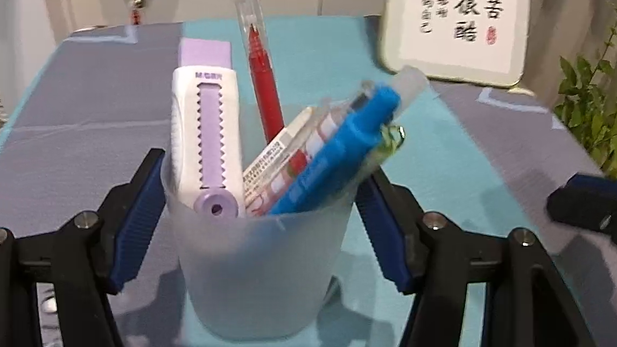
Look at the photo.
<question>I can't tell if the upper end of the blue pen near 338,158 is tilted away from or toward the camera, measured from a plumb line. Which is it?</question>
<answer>Away from the camera</answer>
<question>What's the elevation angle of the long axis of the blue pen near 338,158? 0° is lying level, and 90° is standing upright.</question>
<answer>62°</answer>
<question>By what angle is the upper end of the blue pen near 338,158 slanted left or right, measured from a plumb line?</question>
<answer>24° right</answer>
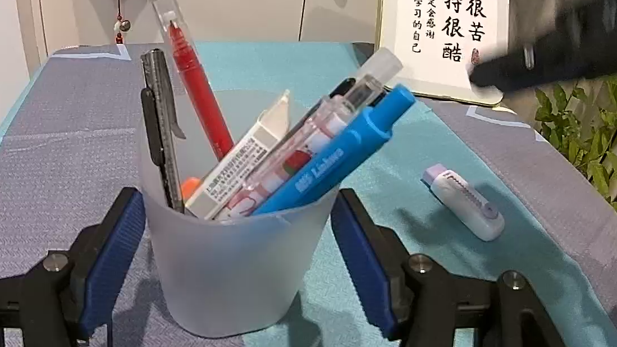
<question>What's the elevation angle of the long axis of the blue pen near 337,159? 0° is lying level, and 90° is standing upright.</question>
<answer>55°</answer>
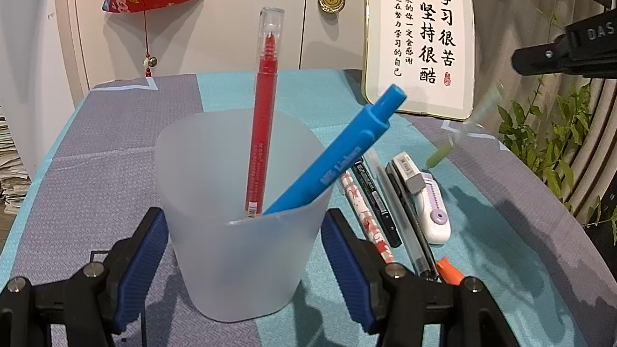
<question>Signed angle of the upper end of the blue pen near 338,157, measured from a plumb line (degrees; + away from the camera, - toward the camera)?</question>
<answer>4</answer>
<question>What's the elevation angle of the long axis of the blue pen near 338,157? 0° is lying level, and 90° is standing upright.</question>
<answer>63°</answer>
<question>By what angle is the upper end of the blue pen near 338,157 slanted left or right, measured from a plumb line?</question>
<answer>26° right</answer>
